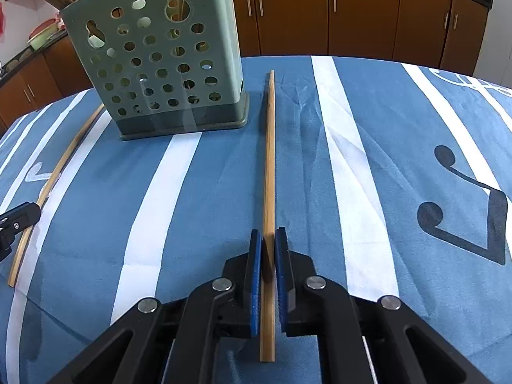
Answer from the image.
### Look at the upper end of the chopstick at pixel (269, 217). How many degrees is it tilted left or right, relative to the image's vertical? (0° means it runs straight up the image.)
right by 1°

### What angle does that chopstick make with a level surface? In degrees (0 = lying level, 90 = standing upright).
0°

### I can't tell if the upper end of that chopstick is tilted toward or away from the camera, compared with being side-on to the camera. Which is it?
away

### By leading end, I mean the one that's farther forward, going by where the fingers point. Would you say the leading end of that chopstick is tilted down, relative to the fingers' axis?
no

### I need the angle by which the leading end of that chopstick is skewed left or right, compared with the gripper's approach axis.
right by 1°

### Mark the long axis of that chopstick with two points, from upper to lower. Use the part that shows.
(271, 70) and (266, 361)

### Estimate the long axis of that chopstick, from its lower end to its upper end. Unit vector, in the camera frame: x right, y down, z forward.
(0.05, -0.81, 0.59)

